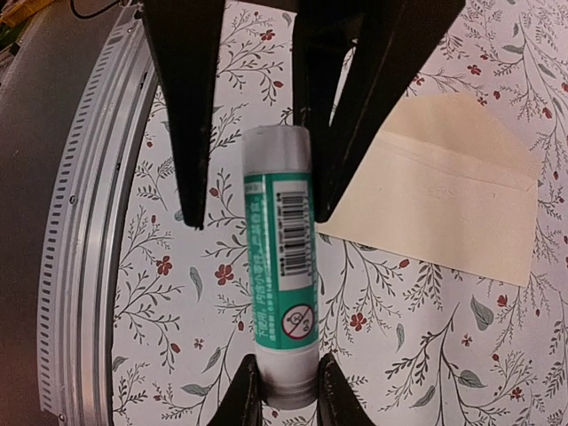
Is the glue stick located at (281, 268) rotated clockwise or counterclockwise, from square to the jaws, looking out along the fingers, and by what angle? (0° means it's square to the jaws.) counterclockwise by 2°
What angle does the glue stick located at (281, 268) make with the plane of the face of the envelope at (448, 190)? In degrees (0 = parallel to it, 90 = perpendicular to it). 16°
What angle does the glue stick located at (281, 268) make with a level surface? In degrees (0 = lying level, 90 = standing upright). 16°
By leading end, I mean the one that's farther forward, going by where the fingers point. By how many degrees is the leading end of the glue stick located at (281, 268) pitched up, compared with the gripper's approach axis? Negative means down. 67
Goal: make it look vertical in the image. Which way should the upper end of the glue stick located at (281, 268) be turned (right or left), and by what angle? turn it right by 3°
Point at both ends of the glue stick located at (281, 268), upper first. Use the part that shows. (274, 126) and (290, 409)
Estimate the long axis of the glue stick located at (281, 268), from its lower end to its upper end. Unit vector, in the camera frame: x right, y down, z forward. [-0.05, -1.00, -0.04]
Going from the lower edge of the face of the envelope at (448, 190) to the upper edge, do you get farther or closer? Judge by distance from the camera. farther
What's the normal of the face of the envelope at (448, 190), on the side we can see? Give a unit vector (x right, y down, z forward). [-0.15, -0.24, -0.96]
